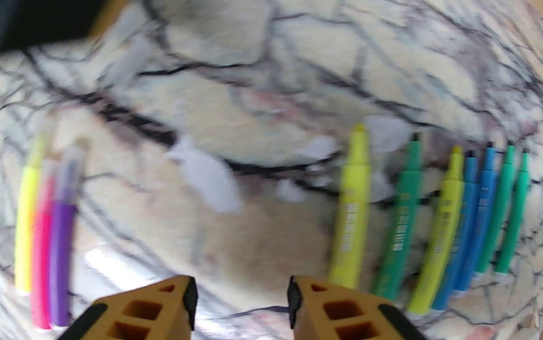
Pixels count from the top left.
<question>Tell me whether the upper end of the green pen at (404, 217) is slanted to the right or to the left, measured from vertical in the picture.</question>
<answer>To the right</answer>
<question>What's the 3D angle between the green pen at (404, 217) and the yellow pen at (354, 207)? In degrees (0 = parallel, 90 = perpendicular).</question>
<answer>6 degrees</answer>
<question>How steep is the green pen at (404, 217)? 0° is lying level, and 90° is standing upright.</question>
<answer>0 degrees</answer>
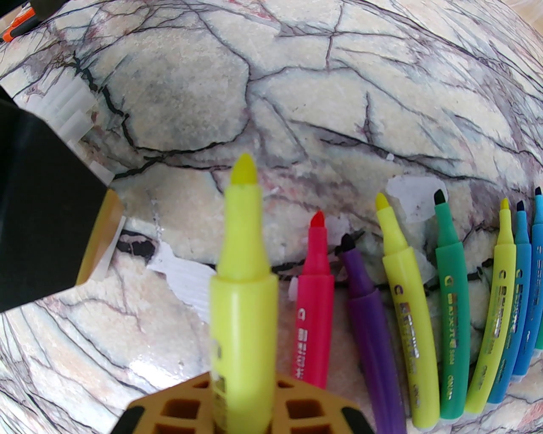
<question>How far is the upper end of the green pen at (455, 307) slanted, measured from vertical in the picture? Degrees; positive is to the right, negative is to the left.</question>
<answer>-2</answer>
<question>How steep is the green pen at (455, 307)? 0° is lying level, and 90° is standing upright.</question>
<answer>1 degree</answer>
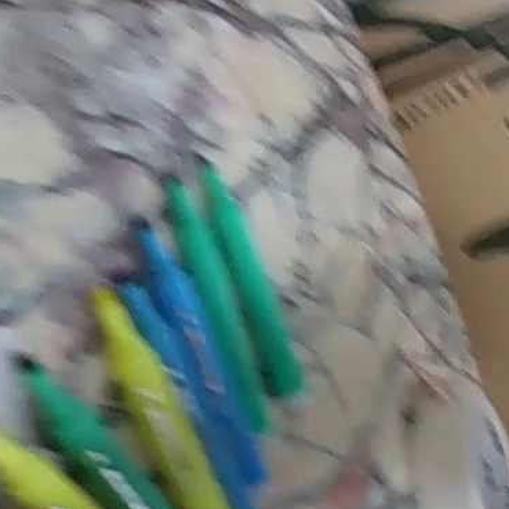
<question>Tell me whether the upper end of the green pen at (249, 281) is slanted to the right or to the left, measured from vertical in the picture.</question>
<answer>To the left</answer>
